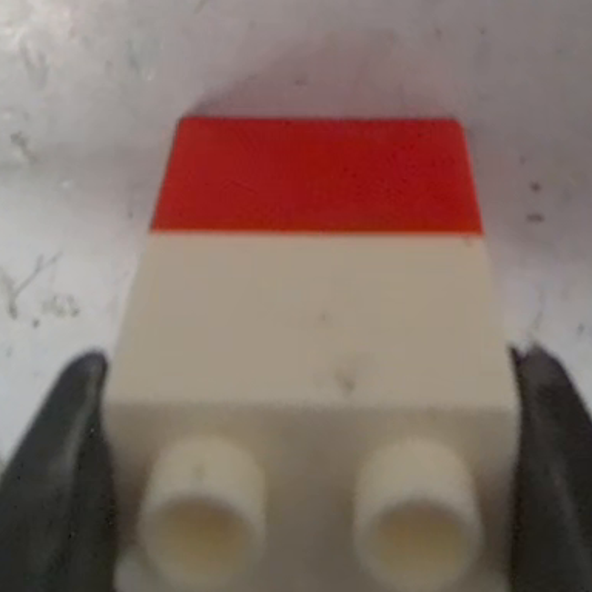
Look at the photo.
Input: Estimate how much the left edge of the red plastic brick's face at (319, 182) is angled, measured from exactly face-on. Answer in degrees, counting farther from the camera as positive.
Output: 3
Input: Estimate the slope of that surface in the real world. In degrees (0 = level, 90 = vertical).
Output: 76°
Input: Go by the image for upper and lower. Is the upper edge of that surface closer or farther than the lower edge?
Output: Farther
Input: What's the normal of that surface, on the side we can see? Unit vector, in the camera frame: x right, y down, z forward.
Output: [-0.05, -0.60, -0.80]
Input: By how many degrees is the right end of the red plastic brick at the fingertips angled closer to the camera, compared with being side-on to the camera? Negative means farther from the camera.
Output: 3
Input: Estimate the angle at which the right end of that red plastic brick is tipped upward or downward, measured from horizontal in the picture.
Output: 0°
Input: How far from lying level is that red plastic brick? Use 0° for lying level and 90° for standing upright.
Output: 1°
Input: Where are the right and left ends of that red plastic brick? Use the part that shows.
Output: (479, 178) and (155, 177)
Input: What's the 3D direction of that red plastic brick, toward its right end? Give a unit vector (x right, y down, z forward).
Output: [1.00, 0.01, -0.07]
